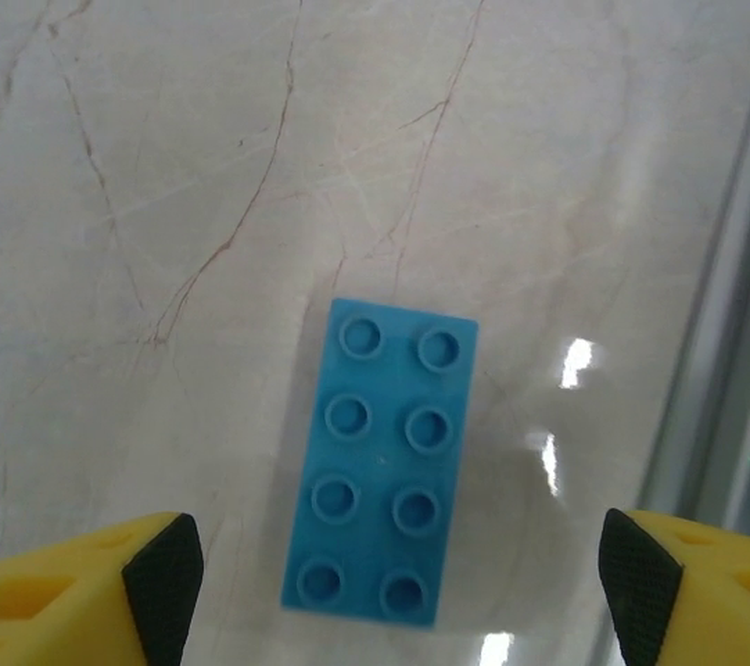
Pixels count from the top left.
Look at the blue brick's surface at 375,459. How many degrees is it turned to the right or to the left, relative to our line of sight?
To the left by 1 deg.
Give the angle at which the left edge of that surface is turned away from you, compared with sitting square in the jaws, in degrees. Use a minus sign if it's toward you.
-1
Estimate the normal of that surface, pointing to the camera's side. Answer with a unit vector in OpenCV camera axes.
x=-0.01, y=-0.08, z=-1.00
